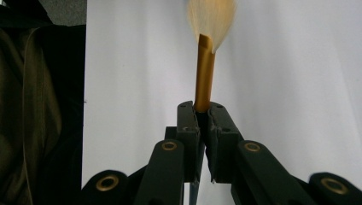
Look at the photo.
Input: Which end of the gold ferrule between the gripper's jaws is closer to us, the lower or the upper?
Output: upper
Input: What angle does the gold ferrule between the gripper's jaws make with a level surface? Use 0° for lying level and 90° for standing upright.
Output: 42°
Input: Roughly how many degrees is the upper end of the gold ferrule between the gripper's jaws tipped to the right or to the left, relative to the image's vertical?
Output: 4° right
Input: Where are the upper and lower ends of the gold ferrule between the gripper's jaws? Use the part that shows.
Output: (207, 35) and (201, 112)
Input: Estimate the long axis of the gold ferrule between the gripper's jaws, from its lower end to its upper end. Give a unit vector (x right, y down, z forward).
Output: [0.02, -0.88, -0.47]
